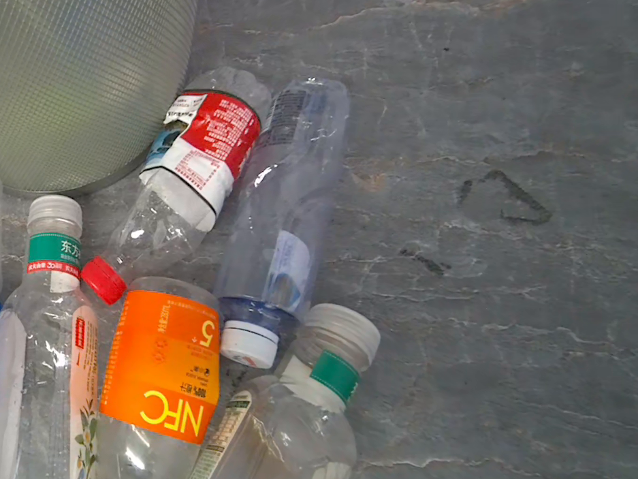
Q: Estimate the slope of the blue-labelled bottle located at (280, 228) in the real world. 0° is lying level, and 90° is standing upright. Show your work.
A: Ends: upper (320, 79); lower (244, 364)
Axis, lower to upper (right, down, forward): x=0.20, y=-0.92, z=0.35
Up: x=0.26, y=-0.36, z=-0.90
Result: 4°
